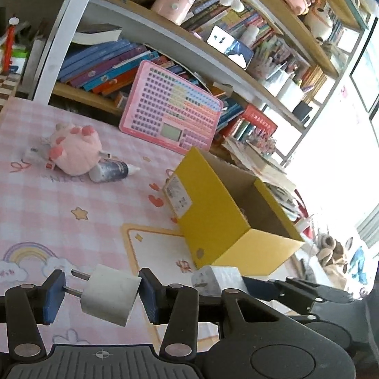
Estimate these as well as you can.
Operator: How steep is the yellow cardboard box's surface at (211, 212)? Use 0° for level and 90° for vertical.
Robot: 90°.
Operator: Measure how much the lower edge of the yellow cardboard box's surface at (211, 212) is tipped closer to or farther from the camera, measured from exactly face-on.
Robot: 14° closer to the camera.
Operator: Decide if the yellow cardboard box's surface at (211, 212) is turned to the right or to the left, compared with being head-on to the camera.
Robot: To the left.
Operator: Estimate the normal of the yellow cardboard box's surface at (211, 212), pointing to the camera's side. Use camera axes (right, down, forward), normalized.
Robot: (-0.73, -0.23, -0.65)
